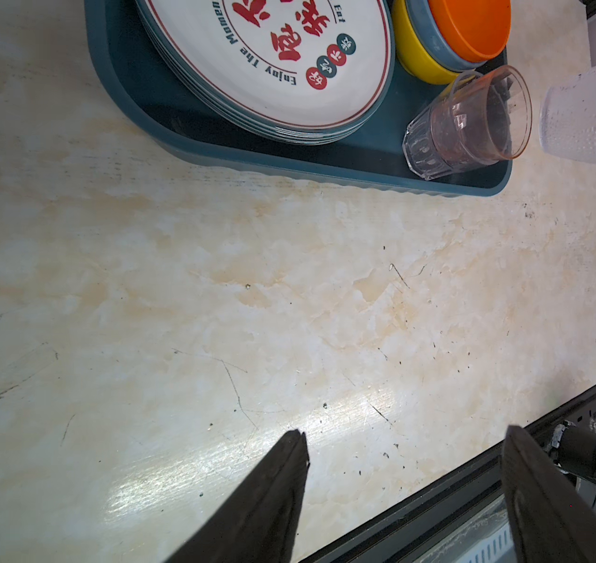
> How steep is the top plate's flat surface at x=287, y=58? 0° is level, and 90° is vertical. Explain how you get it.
Normal (right, down, forward): (0.24, -0.05, -0.97)
Up: (0.27, -0.02, -0.96)
Result: 3°
